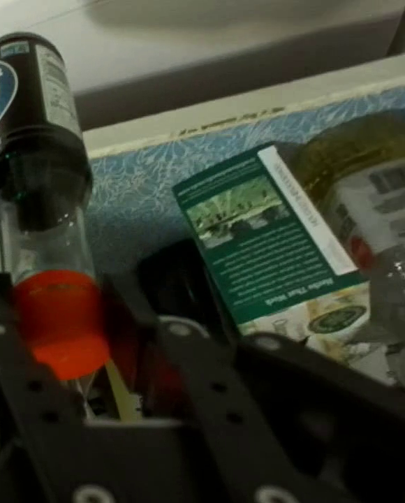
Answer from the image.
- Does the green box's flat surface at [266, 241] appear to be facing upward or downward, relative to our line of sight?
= up
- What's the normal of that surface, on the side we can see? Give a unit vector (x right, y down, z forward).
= [-0.21, -0.42, -0.88]
